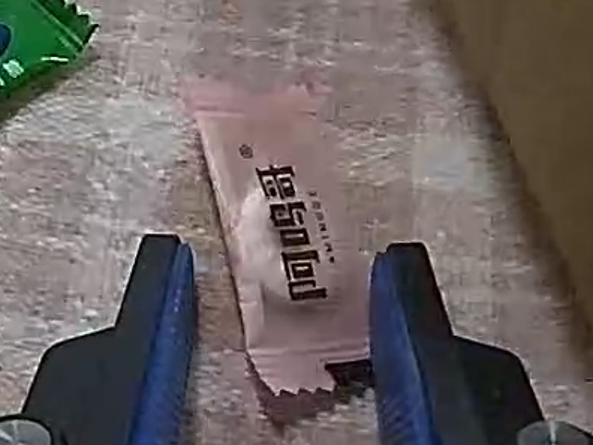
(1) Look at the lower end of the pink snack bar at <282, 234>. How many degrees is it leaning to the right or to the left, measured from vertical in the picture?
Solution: right by 12°
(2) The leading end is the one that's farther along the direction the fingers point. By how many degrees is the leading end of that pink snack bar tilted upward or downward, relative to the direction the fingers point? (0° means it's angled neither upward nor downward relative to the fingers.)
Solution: up by 36°
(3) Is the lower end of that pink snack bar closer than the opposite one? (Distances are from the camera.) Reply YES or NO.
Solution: YES
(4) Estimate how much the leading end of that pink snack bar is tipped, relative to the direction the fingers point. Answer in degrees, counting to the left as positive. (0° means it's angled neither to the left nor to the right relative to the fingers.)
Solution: 13
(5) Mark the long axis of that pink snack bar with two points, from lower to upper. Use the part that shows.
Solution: <319, 399> and <246, 68>
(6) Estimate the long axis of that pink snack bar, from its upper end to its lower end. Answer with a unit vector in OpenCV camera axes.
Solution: x=0.20, y=0.87, z=-0.44
